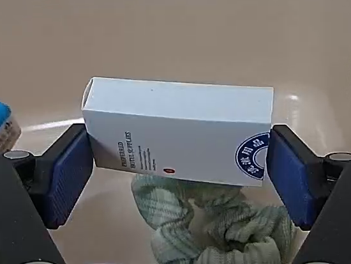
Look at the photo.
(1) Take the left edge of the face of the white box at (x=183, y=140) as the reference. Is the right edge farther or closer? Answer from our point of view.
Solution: closer
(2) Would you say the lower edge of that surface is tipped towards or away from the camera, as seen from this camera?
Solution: away from the camera
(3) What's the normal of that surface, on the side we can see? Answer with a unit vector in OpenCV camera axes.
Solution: x=-0.15, y=0.65, z=-0.75
